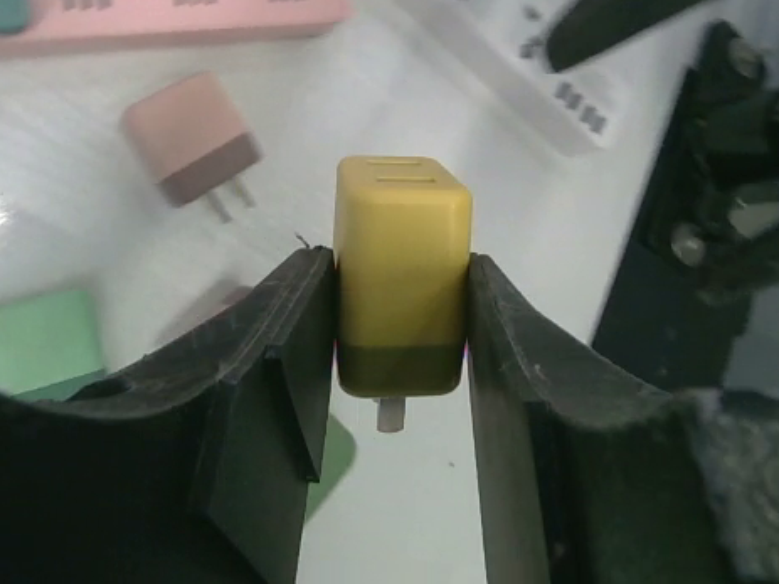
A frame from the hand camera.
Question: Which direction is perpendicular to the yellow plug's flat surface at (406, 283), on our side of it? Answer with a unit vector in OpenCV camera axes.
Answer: [0.05, 0.32, -0.95]

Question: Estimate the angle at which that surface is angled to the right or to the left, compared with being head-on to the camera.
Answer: To the right by 5 degrees

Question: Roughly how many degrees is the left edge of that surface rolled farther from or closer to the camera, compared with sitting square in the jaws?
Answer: Closer to the camera by 6 degrees

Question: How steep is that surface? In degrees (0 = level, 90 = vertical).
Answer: 29 degrees

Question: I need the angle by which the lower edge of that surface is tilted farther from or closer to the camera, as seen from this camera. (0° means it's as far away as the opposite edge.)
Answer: Farther from the camera by 18 degrees

